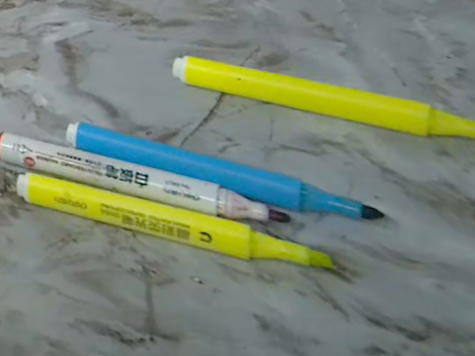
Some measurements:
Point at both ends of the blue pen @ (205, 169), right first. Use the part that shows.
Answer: (383, 219) and (67, 131)
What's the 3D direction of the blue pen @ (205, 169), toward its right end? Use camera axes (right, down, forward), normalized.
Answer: x=0.97, y=0.21, z=-0.07
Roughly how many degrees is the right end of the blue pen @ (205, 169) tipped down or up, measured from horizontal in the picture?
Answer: 16 deg down
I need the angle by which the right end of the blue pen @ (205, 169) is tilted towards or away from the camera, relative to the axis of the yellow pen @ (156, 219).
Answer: 3 deg towards
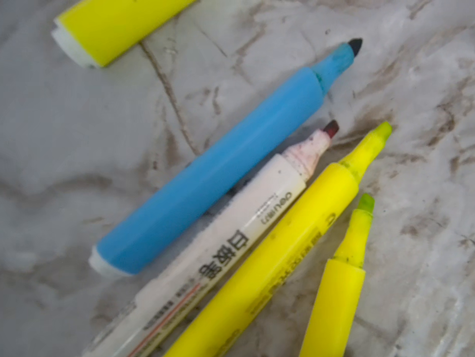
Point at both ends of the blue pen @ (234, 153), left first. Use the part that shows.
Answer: (100, 273) and (362, 39)
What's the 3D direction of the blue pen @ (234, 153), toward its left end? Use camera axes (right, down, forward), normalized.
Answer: x=-0.75, y=0.66, z=-0.03
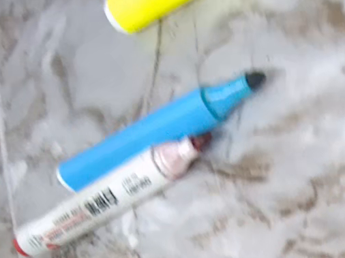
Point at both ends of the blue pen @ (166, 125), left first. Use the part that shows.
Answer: (58, 179) and (265, 76)
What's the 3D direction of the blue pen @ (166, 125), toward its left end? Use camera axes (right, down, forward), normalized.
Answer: x=-0.72, y=0.37, z=0.58
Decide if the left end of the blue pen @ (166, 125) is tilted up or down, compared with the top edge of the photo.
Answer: down
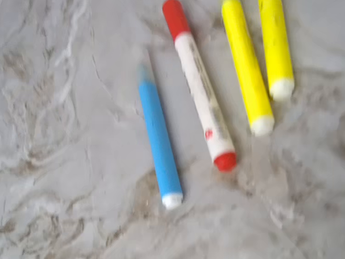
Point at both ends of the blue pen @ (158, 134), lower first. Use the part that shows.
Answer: (174, 208) and (140, 54)
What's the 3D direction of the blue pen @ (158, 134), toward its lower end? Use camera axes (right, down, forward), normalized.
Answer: x=0.20, y=0.80, z=-0.56
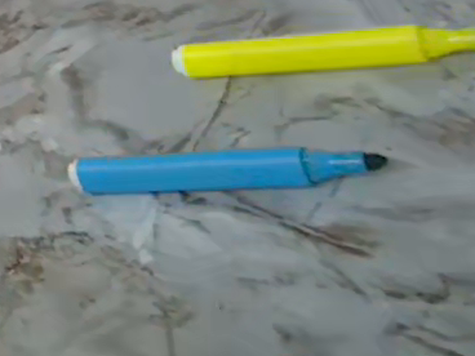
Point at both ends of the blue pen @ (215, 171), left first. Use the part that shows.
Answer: (69, 178) and (386, 163)
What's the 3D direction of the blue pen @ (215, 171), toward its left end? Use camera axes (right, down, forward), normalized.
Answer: x=-0.93, y=0.12, z=0.34
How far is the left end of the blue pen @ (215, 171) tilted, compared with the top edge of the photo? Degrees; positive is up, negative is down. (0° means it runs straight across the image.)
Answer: -3
